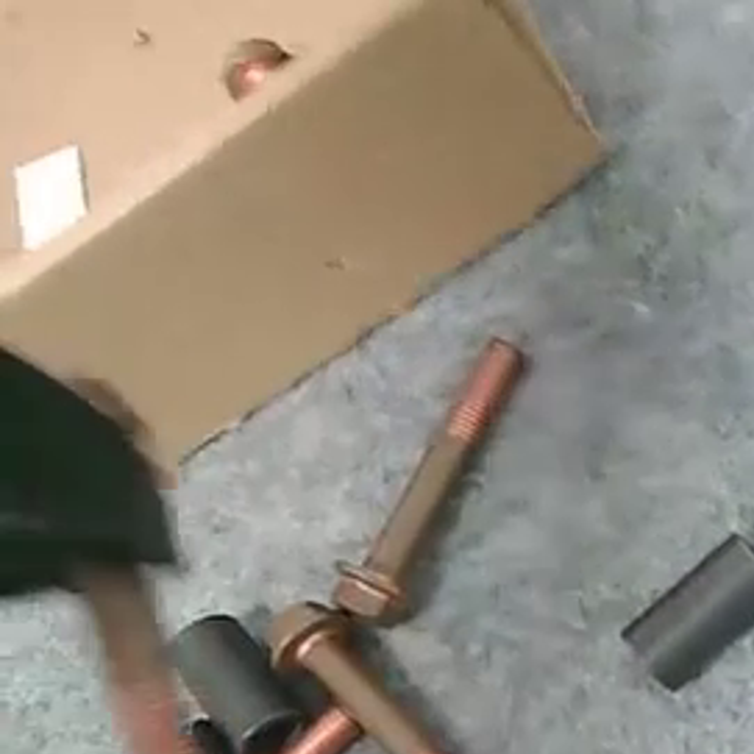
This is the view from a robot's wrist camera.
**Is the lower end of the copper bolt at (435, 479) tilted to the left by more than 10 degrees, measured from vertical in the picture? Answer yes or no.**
yes

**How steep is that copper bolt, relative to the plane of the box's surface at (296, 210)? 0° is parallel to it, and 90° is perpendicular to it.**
38 degrees

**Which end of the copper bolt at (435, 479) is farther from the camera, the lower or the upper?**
the upper end

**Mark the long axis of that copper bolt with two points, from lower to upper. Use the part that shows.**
(356, 615) and (512, 344)

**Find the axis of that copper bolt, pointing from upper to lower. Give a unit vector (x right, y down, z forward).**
[-0.49, 0.83, -0.26]

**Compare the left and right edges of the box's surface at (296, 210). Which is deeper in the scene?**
the right edge

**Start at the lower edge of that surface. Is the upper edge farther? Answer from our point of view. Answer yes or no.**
no

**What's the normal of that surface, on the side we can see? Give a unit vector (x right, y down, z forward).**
[0.30, 0.74, -0.60]

